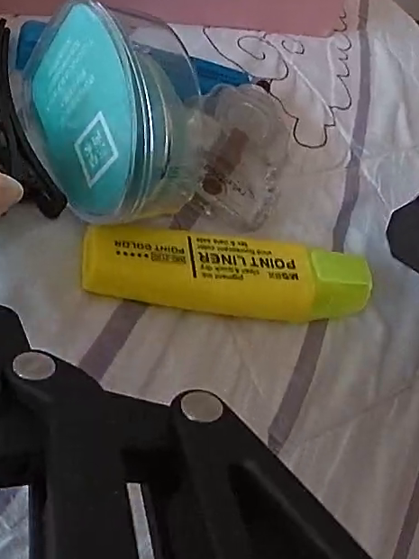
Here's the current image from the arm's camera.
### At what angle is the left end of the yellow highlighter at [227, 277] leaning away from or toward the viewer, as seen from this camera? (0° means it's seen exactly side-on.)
toward the viewer by 28°

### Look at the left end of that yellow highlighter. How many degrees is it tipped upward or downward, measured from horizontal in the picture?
upward by 5°

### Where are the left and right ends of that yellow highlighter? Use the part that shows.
[78, 260] and [372, 287]

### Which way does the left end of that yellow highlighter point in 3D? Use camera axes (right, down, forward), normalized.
[-0.90, -0.11, -0.41]

